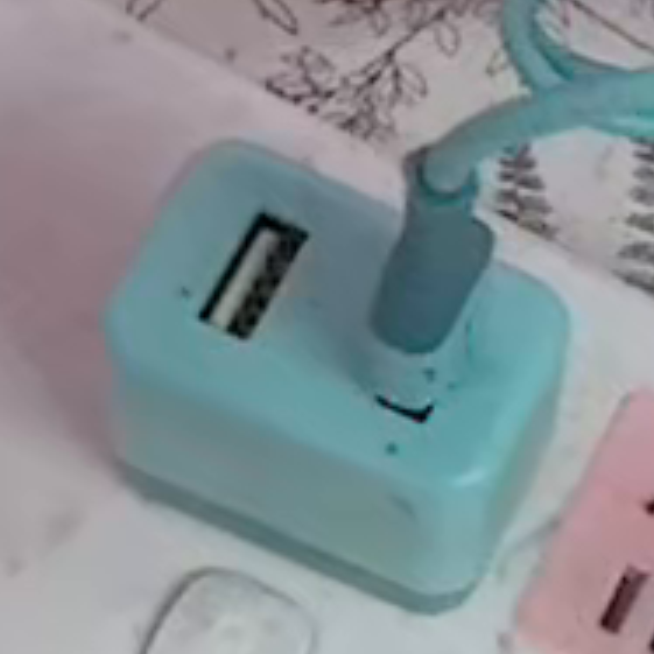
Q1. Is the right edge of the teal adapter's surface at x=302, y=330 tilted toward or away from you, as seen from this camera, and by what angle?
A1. 1° away from me

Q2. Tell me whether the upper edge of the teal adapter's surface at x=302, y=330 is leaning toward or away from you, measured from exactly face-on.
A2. away from me

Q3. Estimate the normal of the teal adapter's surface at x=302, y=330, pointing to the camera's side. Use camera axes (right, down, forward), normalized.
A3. [0.03, -0.35, -0.94]

